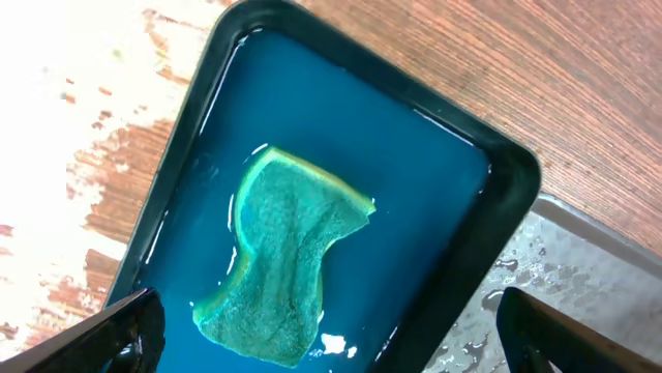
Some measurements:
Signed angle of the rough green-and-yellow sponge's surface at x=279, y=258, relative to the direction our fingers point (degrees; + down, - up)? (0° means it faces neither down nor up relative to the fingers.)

-9

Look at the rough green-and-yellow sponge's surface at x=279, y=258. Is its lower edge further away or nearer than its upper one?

further away

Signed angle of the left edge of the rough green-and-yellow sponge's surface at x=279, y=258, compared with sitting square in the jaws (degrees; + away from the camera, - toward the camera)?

-8

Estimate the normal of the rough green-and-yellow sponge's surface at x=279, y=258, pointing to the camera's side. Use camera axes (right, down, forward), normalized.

[0.14, 0.29, -0.95]

